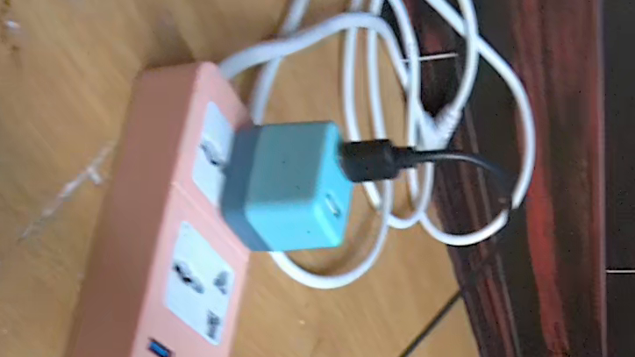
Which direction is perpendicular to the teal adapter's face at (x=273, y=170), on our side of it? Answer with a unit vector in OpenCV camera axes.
[-0.38, -0.60, -0.71]
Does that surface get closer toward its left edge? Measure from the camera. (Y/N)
N
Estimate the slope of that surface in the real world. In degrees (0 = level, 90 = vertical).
85°
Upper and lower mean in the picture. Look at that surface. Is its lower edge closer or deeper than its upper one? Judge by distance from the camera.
closer
